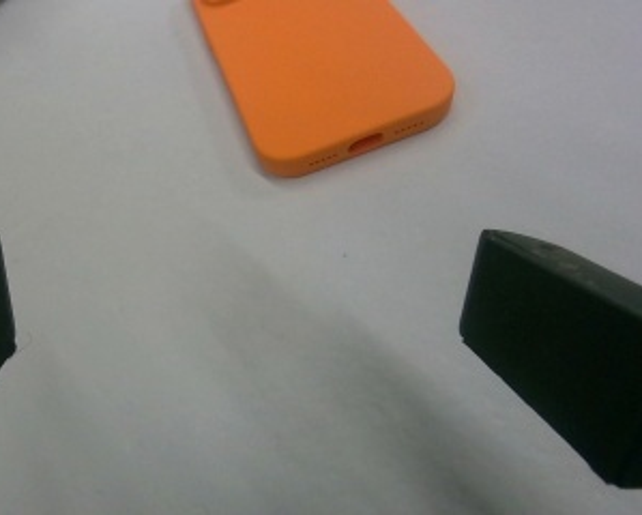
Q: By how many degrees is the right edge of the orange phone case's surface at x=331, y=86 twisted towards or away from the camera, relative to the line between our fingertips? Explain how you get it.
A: Normal (right, down, forward): (-0.05, -0.47, -0.88)
Line between the fingertips: (0.97, 0.01, 0.25)
Result: Towards the camera by 16°.
